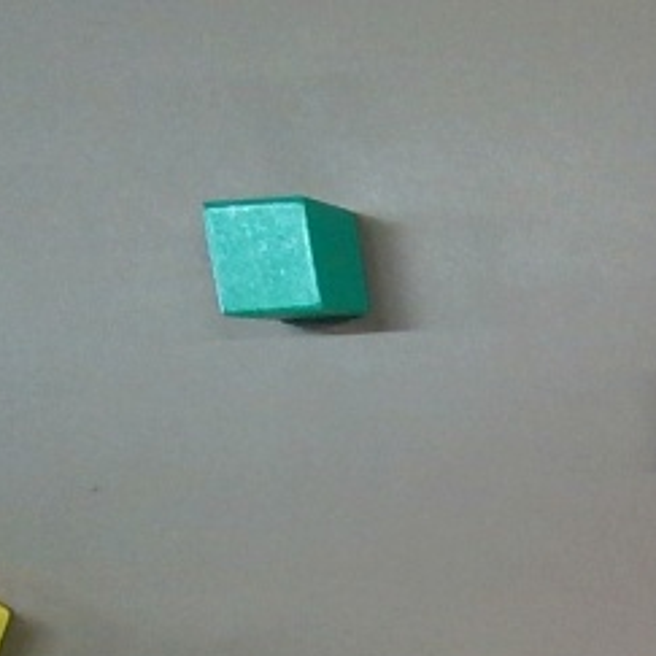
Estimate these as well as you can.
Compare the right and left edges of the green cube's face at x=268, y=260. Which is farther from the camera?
left
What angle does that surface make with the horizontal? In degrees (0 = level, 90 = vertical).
2 deg
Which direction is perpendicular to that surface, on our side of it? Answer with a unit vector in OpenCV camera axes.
x=-0.42, y=0.01, z=-0.91
